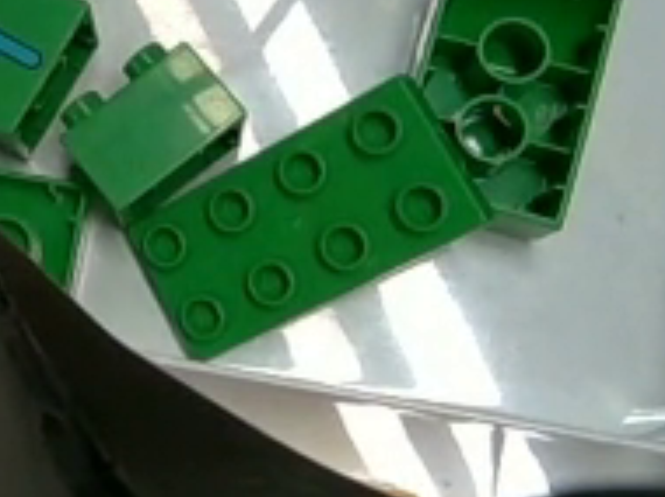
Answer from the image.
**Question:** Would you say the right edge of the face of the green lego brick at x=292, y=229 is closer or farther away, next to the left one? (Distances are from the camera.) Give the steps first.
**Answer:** Normal (right, down, forward): x=-0.25, y=0.08, z=-0.96
Result: closer

